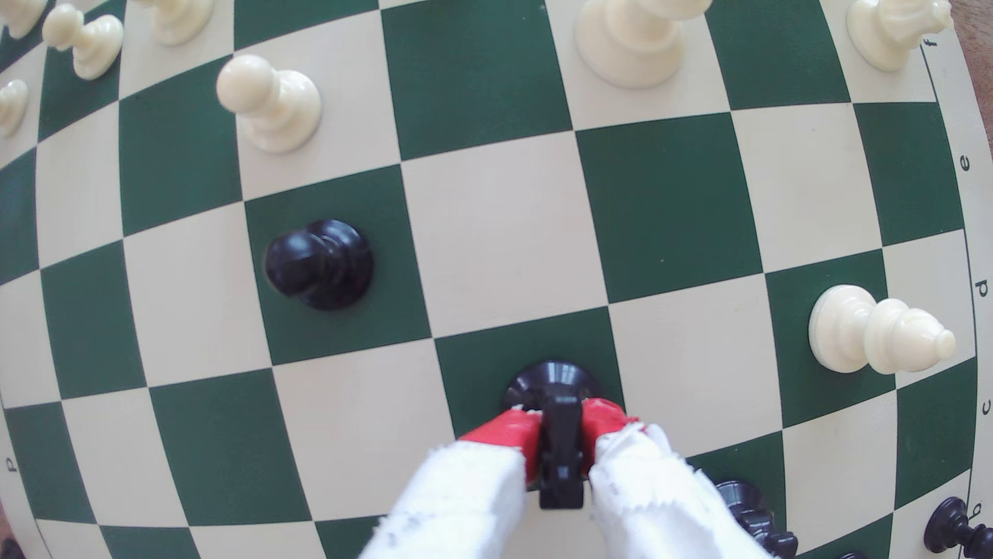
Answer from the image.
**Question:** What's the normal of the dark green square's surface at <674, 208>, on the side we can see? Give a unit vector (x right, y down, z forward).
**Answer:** [0.01, 0.01, -1.00]

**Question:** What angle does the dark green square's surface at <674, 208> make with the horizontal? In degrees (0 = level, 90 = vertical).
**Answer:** 0 deg

